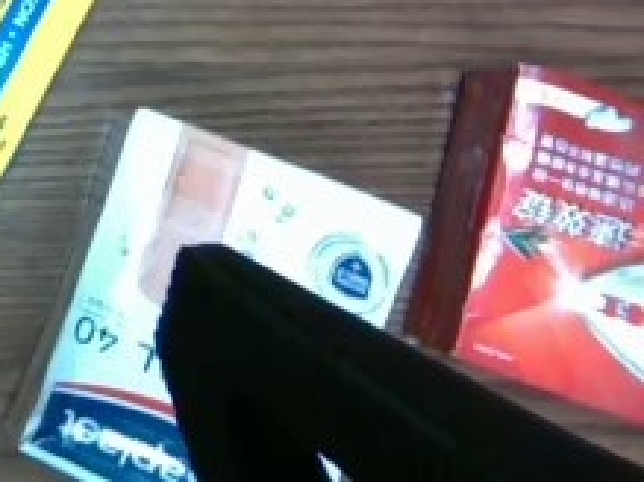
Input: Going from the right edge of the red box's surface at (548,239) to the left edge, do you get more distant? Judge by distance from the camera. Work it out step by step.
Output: Normal (right, down, forward): (0.39, 0.03, -0.92)
Result: No
